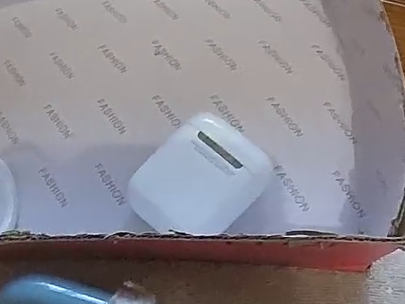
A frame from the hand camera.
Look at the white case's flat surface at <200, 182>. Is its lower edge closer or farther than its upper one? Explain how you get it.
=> Normal (right, down, forward): [-0.06, -0.34, -0.94]
Result: Closer
